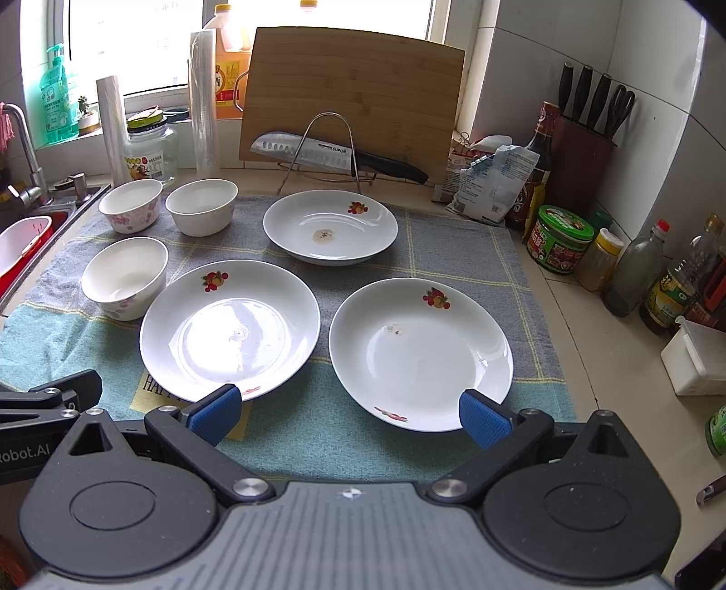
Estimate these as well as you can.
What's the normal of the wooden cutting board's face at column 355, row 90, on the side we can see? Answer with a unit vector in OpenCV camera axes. (0.00, 0.41, -0.91)
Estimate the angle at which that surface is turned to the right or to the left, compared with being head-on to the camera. 1 degree left.
